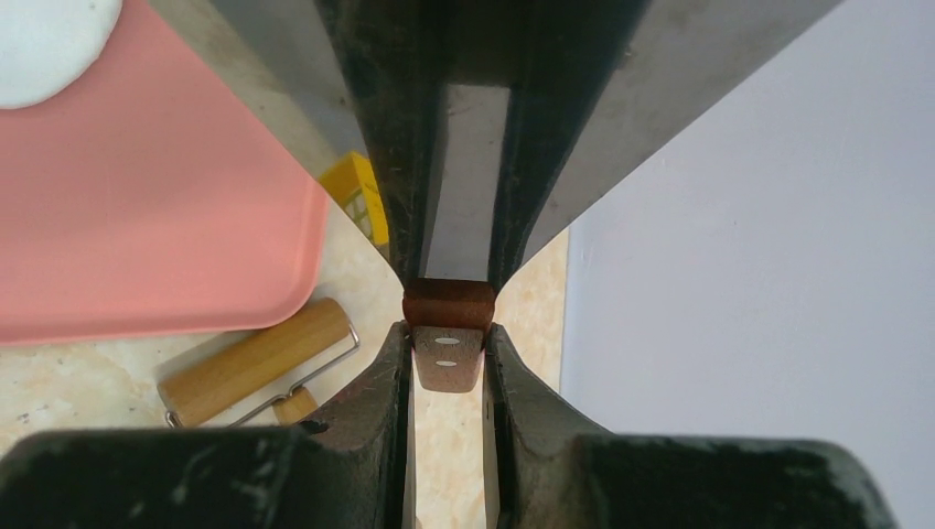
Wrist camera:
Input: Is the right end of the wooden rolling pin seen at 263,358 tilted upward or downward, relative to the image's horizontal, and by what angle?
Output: 29 degrees upward
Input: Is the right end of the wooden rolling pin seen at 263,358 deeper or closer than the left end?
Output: deeper
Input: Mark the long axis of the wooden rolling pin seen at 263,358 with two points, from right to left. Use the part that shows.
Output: 344,313 and 169,411
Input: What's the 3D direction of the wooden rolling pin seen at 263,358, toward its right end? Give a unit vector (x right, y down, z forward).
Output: (0.67, -0.40, 0.63)
